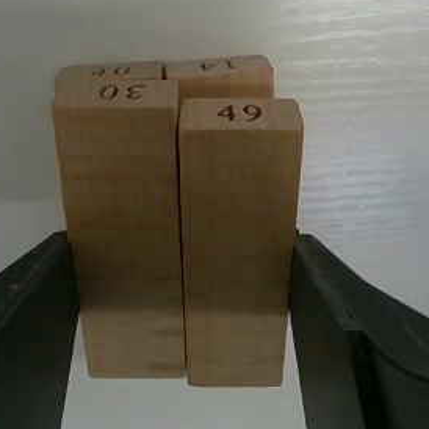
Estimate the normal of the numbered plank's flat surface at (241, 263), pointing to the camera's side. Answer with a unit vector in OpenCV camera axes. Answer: [0.00, 0.57, -0.82]
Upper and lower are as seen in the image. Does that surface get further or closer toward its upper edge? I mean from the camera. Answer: Closer.
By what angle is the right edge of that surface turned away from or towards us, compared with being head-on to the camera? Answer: 3° away.
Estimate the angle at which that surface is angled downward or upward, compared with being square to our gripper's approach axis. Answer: 19° up.
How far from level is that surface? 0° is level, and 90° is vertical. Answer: 7°.
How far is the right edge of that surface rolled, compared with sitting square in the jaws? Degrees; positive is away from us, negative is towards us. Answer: -1
